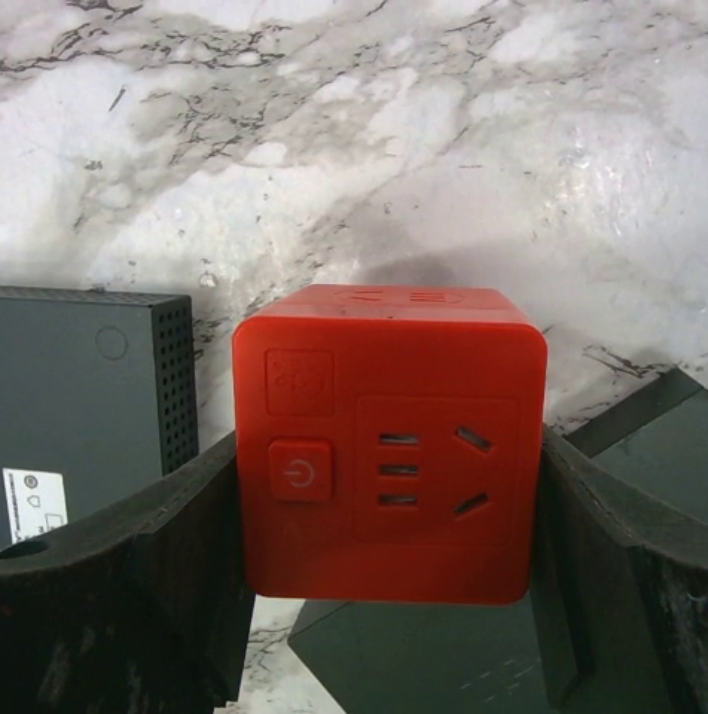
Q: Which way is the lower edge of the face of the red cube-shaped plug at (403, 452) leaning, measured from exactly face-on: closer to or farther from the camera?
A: farther
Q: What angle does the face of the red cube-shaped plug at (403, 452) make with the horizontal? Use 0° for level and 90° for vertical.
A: 6 deg
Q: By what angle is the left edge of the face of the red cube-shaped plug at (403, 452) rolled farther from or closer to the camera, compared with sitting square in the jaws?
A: 1 deg closer
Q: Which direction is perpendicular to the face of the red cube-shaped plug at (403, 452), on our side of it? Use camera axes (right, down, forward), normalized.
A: [-0.11, 0.23, -0.97]
